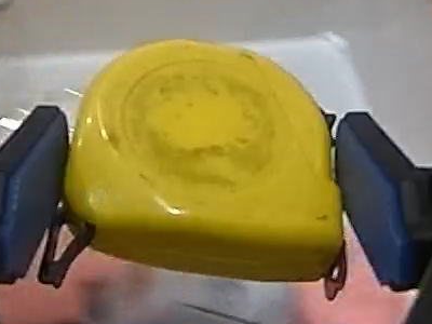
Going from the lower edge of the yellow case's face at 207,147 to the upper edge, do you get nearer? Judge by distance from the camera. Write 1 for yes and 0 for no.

0

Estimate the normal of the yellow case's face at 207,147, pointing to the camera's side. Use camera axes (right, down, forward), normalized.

x=0.13, y=-0.53, z=-0.84

